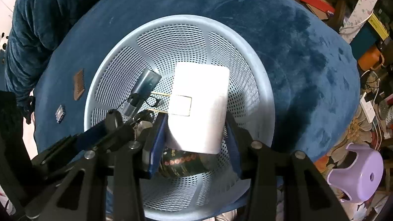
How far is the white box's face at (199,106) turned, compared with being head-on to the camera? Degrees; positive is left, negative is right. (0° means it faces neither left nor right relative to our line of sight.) 5
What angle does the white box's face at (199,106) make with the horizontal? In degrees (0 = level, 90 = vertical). 16°.
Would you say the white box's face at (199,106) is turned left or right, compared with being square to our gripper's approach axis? Left.
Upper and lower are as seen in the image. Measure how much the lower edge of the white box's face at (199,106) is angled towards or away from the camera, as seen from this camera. 0°.
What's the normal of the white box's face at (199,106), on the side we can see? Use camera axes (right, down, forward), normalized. [-0.10, 0.03, -0.99]
